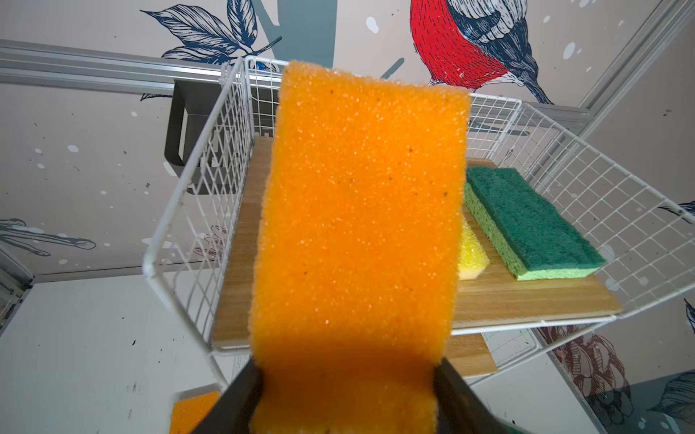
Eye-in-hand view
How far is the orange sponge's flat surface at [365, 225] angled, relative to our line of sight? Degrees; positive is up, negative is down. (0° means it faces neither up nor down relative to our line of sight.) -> 0
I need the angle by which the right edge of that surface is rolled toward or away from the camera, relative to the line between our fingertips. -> away by 2 degrees
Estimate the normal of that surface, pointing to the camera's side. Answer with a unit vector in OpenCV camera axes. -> [0.05, -0.04, -1.00]
